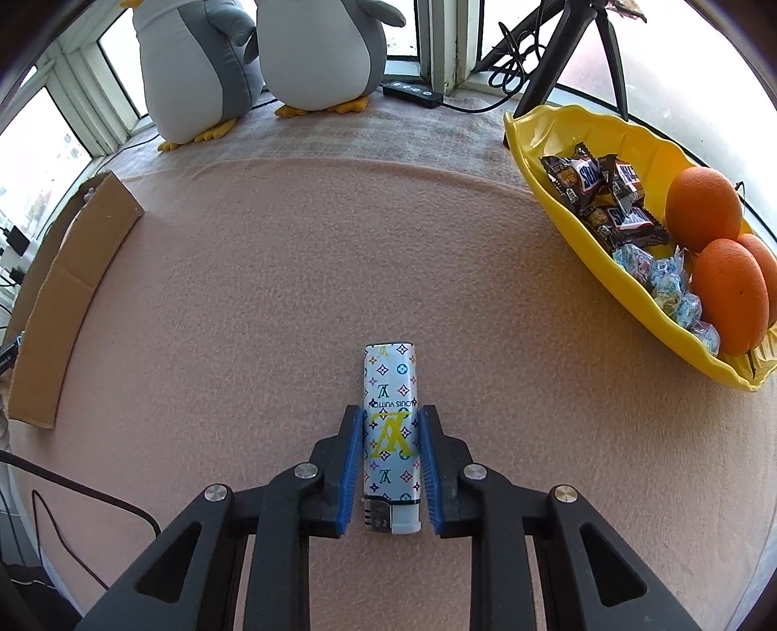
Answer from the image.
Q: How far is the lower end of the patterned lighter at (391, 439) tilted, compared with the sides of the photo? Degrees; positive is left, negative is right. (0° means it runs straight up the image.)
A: -1
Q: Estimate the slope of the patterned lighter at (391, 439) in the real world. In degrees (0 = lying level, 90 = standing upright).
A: 1°.
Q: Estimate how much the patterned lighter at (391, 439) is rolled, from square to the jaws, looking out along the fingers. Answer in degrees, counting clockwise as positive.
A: -1
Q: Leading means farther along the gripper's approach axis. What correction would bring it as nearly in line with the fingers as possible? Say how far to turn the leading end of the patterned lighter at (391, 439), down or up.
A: Turn it down by 55°.
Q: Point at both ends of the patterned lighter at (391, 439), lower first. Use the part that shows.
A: (393, 534) and (390, 342)
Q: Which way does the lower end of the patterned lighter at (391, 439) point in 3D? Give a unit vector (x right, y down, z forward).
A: (0.01, 0.91, -0.41)
